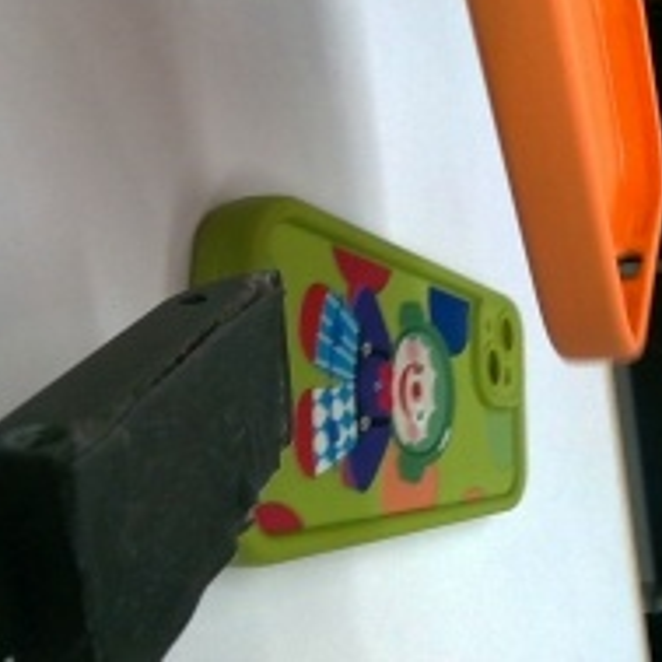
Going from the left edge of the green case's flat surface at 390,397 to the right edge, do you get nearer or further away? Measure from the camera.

further away

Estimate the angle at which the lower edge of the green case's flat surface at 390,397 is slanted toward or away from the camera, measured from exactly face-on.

toward by 3 deg

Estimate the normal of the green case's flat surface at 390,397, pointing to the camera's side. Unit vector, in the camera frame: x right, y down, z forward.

(0.83, -0.06, -0.56)

